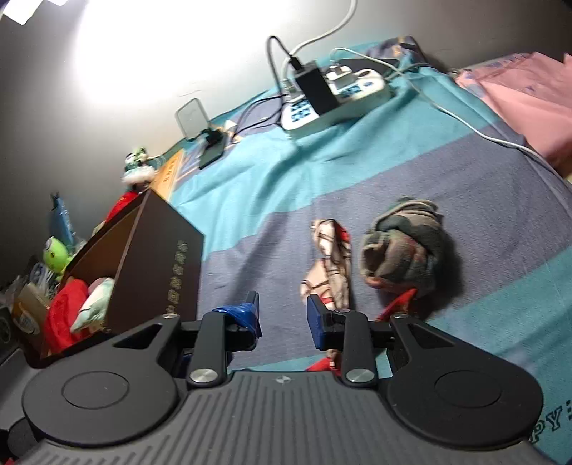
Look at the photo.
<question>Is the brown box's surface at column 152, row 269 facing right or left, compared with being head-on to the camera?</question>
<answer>right</answer>
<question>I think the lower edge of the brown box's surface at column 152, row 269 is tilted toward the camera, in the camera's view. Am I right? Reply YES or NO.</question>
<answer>YES</answer>
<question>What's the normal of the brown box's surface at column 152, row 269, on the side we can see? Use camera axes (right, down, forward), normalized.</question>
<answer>(0.86, -0.41, -0.29)</answer>
